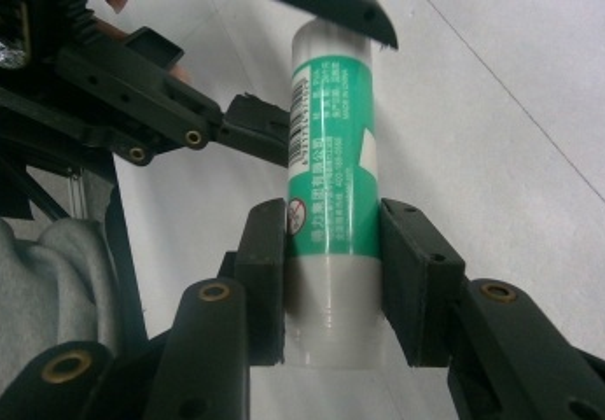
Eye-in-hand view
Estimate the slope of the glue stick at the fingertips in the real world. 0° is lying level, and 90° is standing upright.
10 degrees
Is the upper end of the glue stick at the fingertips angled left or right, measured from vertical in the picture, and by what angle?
2 degrees left
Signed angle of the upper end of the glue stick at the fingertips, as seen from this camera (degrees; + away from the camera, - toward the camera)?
8
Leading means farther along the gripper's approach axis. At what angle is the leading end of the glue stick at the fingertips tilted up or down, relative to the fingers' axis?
67 degrees up
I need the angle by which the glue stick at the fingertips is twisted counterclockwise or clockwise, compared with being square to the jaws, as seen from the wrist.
2 degrees counterclockwise
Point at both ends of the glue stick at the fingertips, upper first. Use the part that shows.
(327, 19) and (338, 368)
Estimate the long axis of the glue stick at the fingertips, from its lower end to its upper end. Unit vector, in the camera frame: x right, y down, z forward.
(-0.02, -1.00, 0.08)
